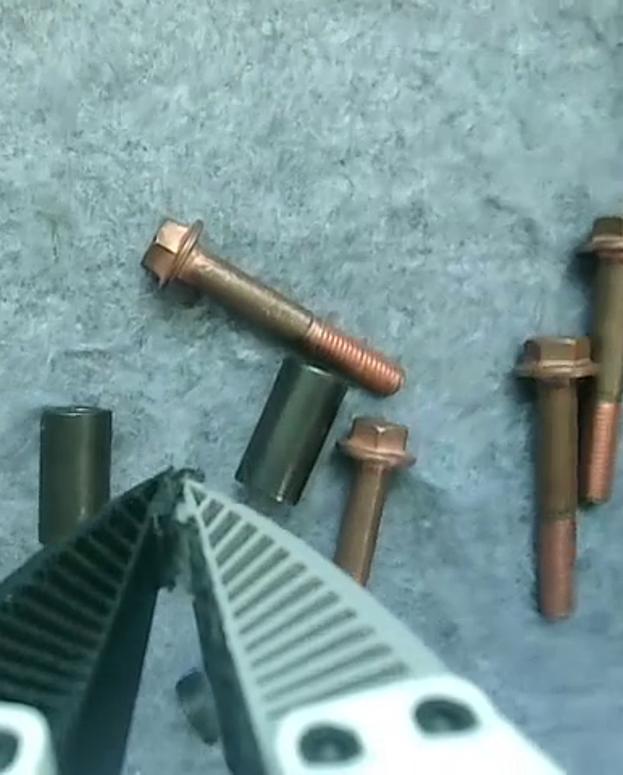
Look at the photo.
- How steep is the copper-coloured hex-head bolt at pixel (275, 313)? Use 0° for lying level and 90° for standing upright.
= 6°
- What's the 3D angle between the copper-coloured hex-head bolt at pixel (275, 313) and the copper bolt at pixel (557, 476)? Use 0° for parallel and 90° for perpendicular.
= 57°
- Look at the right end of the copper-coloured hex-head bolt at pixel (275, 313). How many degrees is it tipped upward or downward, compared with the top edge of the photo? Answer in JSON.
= {"direction": "down", "degrees": 30}
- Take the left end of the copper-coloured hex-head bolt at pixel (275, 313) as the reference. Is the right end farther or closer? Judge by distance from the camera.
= farther
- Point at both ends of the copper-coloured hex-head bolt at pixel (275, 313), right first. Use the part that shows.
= (401, 386) and (152, 240)
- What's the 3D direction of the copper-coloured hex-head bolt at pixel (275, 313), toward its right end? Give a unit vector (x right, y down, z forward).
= x=0.83, y=0.48, z=0.28
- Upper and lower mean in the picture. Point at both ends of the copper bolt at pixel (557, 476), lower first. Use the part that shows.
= (556, 620) and (558, 337)
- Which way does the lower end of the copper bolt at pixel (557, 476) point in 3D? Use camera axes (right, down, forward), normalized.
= x=0.04, y=0.99, z=0.14
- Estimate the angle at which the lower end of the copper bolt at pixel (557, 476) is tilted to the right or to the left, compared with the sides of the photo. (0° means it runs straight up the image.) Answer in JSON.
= {"direction": "none", "degrees": 0}
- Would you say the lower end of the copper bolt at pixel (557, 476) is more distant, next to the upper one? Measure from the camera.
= yes
